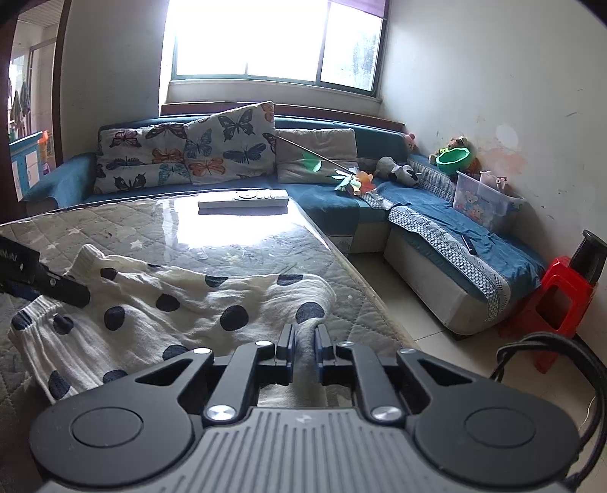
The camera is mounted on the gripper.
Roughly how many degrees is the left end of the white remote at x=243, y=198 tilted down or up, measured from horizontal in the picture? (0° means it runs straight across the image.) down by 1 degree
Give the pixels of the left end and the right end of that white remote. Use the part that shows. x=197, y=200 and x=288, y=198
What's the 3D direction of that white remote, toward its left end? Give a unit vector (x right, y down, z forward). x=-0.98, y=0.01, z=-0.19
